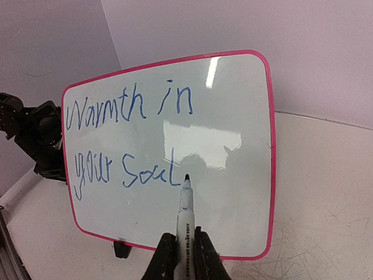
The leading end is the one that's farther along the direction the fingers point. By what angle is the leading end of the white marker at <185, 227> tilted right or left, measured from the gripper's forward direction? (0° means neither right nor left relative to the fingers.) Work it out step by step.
Ends: upper <187, 174>; lower <183, 279>
Axis, lower to upper (right, down, forward): x=0.02, y=-0.38, z=0.92
Fingers: x=-0.02, y=-0.45, z=0.89
Result: Right by 2°.
